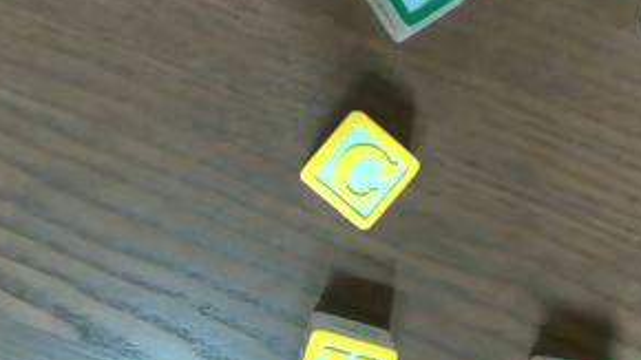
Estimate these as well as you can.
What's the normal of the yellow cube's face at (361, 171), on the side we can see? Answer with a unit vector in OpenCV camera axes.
[0.00, 0.06, -1.00]

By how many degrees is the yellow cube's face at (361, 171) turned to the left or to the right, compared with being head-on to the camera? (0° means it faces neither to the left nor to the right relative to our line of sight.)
right by 3°

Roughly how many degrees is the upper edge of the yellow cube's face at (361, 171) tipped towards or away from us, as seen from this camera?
towards by 3°

